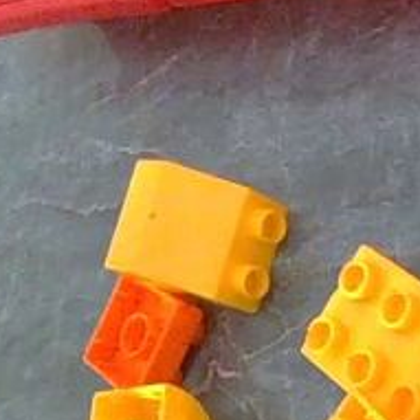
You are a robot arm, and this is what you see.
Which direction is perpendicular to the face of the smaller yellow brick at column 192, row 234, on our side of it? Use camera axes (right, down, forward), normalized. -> [-0.07, -0.15, -0.99]
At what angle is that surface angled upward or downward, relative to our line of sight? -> 7 degrees up
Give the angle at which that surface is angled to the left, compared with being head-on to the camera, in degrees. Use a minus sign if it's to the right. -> 5
